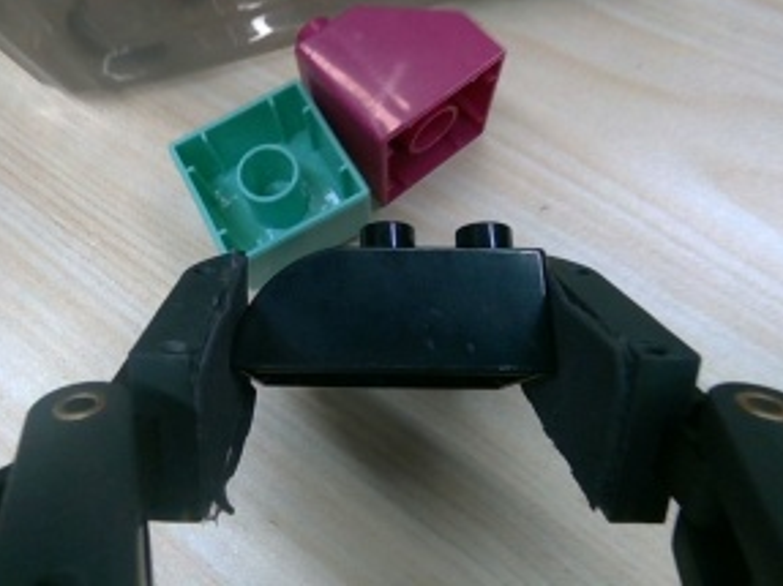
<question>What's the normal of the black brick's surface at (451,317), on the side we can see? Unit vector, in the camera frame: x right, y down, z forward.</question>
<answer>x=0.23, y=-0.28, z=-0.93</answer>
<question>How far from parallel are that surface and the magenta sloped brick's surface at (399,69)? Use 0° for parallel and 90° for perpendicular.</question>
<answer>14 degrees</answer>
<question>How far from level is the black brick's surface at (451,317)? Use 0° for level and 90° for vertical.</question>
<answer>14 degrees</answer>
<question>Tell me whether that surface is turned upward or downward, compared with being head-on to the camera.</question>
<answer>upward</answer>
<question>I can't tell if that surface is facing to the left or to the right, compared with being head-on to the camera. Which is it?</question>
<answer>to the right</answer>
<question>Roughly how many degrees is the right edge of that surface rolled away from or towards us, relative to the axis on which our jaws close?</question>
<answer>away from us by 8 degrees</answer>
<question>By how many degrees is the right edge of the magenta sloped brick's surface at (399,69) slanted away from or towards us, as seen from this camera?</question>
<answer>0 degrees</answer>
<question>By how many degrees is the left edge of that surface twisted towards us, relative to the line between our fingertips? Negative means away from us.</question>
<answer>-6</answer>
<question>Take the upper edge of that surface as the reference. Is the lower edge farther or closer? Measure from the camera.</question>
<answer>closer</answer>
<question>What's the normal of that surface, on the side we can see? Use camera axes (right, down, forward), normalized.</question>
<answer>x=0.00, y=-0.25, z=-0.97</answer>
